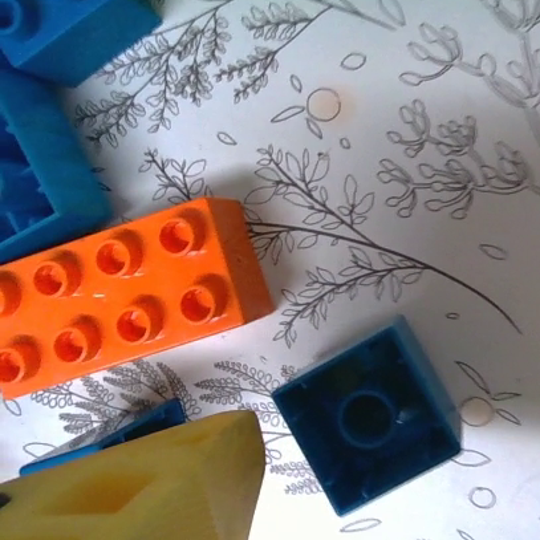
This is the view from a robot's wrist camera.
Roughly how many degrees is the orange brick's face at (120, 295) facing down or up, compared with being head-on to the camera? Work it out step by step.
Normal (right, down, forward): x=-0.33, y=0.05, z=-0.94
Result: Down by 6°
